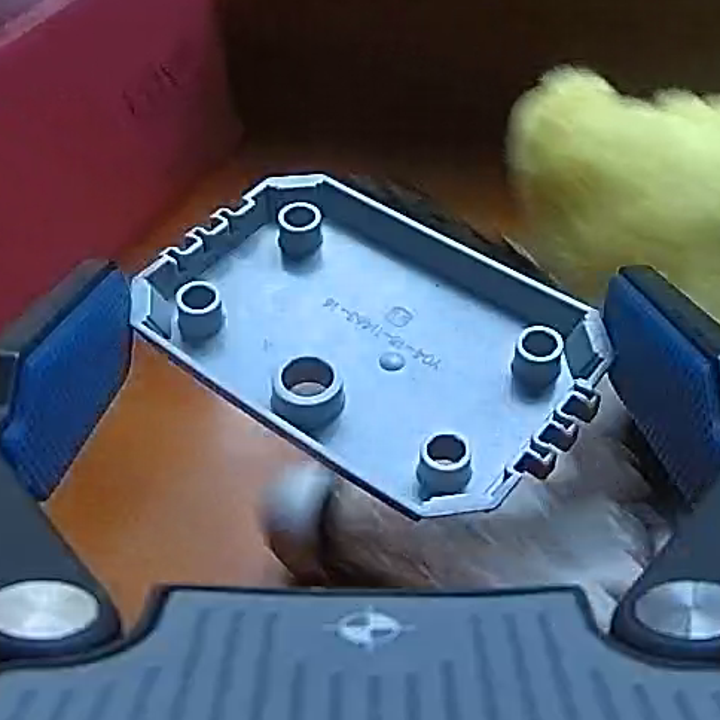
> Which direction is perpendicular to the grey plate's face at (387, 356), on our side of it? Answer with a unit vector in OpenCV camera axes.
[-0.04, -0.59, -0.81]
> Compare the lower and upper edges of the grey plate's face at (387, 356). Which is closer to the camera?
The lower edge
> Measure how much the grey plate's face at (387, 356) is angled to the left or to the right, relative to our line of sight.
2° to the left
